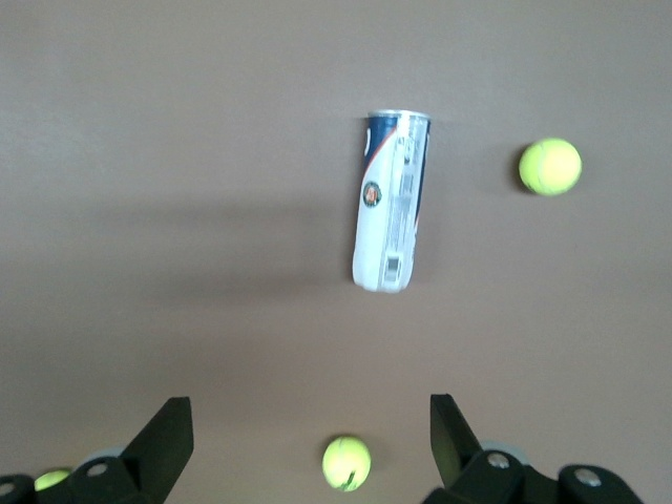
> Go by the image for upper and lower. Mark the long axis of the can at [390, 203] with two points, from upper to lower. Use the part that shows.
[403, 110] and [377, 291]
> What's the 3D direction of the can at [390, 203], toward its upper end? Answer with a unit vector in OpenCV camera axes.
(0.11, -0.97, -0.23)
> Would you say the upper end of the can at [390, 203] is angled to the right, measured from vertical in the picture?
yep
